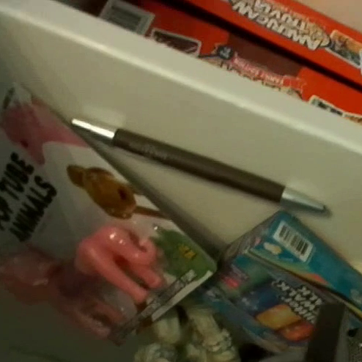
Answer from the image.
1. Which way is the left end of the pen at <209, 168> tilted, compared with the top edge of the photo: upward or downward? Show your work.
Ends: left <71, 121>; right <326, 209>
Result: Upward.
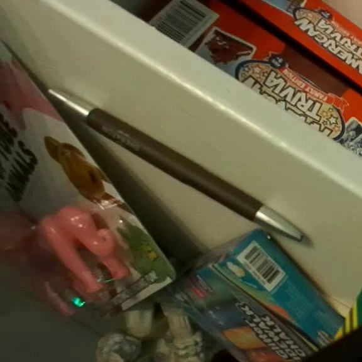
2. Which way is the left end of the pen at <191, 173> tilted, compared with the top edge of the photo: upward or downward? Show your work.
Ends: left <48, 90>; right <303, 238>
Result: Upward.
